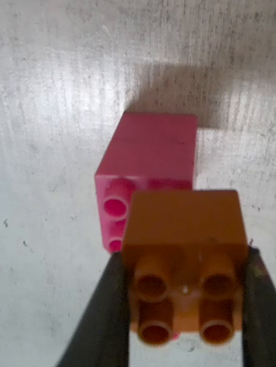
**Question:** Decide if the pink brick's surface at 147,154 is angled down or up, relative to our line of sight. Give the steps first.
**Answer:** Normal (right, down, forward): x=-0.02, y=-0.76, z=-0.65
Result: up

